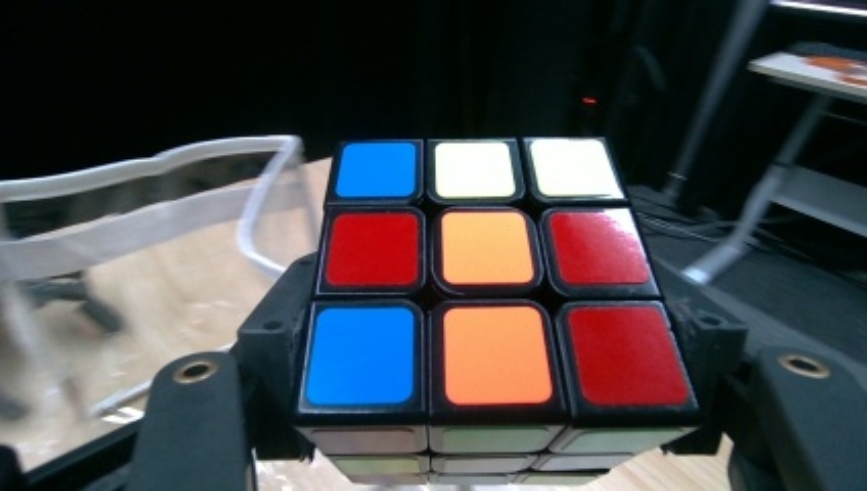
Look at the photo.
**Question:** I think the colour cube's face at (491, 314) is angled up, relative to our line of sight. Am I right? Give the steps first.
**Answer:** Normal (right, down, forward): (0.00, -0.57, -0.82)
Result: Yep

